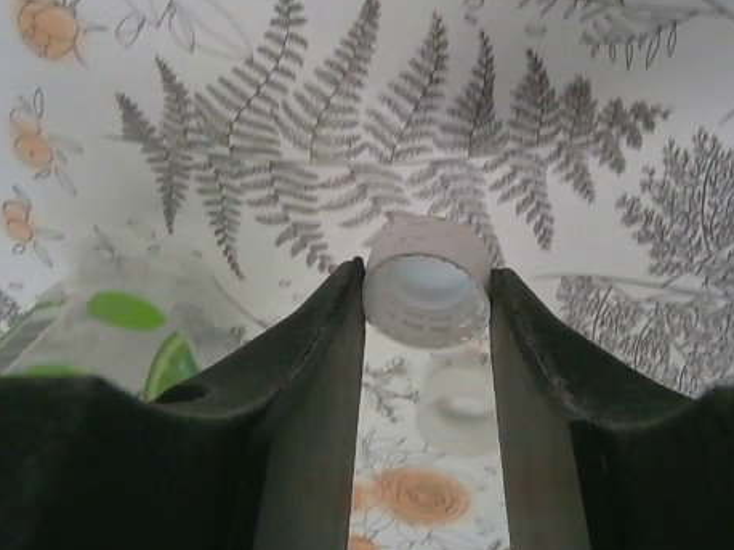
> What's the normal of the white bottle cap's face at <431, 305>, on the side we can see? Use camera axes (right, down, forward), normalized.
(-0.11, 0.33, -0.94)
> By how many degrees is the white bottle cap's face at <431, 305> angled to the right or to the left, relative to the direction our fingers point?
0°
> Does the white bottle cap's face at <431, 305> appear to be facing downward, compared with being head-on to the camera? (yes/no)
yes
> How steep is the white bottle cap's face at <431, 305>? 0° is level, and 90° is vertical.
20°
